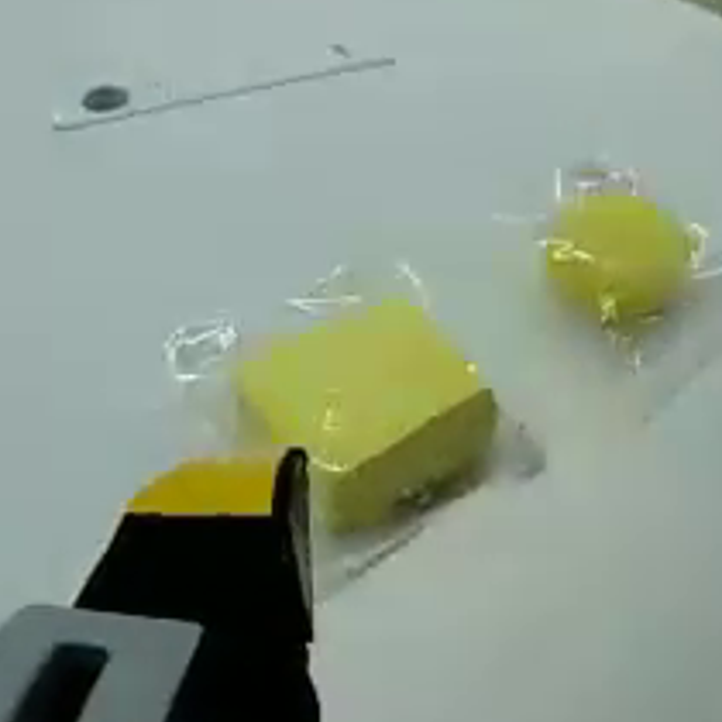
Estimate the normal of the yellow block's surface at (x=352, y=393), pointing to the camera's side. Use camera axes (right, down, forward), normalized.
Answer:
x=0.00, y=-0.66, z=-0.75
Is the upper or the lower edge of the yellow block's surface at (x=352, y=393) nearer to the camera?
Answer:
the lower edge
